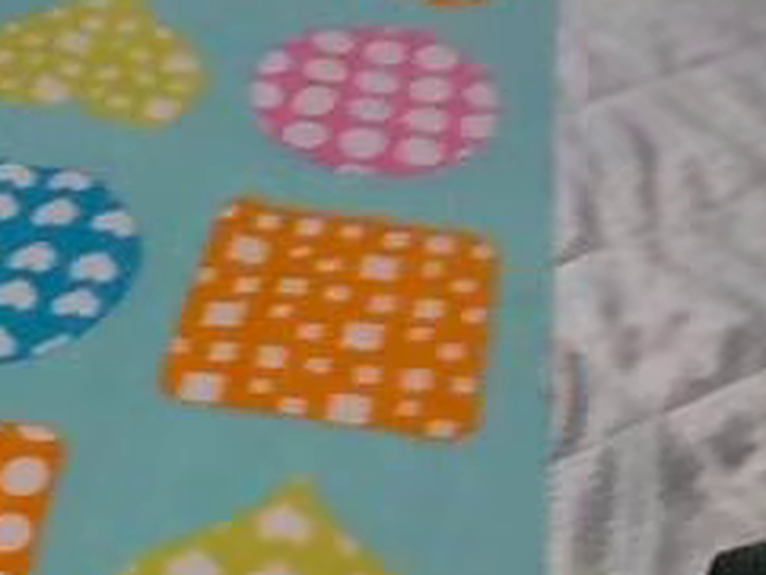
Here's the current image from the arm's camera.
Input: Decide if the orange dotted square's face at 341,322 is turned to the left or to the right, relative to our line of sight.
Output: to the right
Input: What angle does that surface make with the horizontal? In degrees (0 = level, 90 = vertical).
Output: 1°
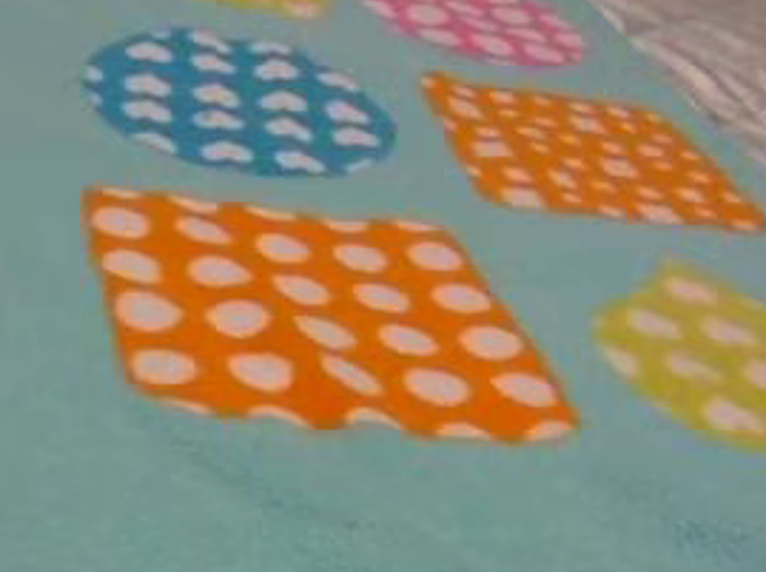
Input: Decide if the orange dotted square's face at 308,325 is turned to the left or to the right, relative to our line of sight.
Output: to the right
